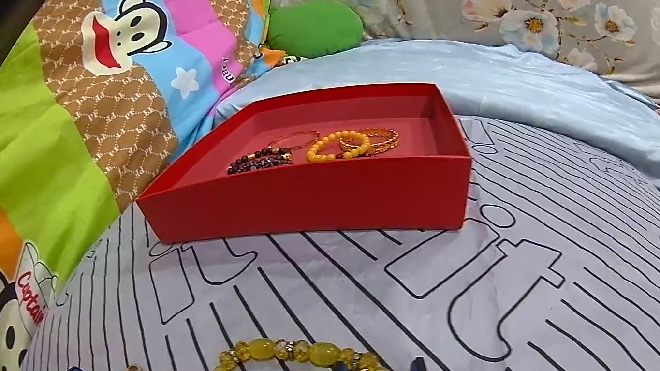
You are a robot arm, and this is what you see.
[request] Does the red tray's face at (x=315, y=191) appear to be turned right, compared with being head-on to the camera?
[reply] Nope.
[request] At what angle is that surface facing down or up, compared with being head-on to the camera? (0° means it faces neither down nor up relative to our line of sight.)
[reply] 34 degrees down.
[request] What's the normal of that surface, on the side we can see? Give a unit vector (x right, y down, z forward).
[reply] (-0.19, 0.53, -0.82)
